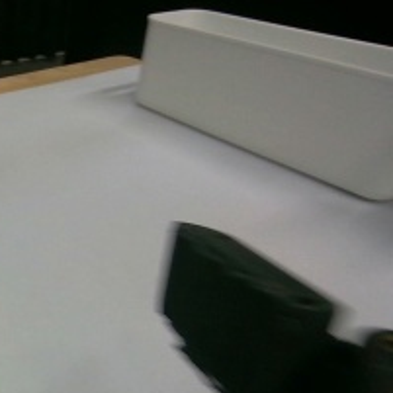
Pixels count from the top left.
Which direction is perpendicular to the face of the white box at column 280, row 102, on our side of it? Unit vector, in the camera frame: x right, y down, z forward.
(-0.55, 0.31, -0.78)
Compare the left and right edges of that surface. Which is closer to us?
Right.
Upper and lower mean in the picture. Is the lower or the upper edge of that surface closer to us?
Upper.
